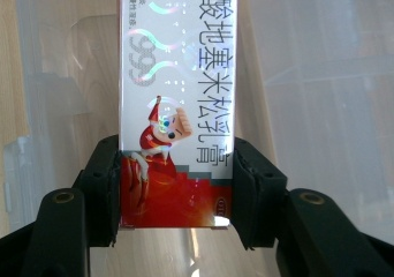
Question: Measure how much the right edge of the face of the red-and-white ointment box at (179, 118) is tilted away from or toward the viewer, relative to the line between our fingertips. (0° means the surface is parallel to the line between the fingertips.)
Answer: Toward by 1 degree.

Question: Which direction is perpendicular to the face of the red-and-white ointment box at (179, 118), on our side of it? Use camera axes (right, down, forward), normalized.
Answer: x=0.17, y=0.05, z=-0.98

